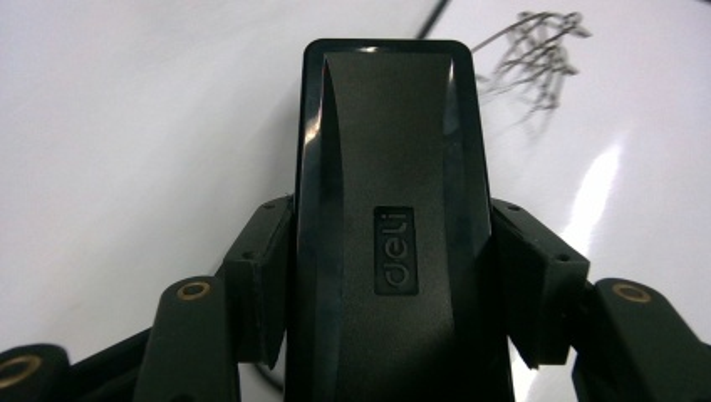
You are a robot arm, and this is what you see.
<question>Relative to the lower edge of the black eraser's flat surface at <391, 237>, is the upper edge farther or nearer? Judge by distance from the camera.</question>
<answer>farther</answer>
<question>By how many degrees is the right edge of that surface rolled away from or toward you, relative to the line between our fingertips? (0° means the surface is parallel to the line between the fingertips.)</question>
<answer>0°</answer>
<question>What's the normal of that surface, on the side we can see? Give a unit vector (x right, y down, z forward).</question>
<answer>(0.00, -0.32, -0.95)</answer>
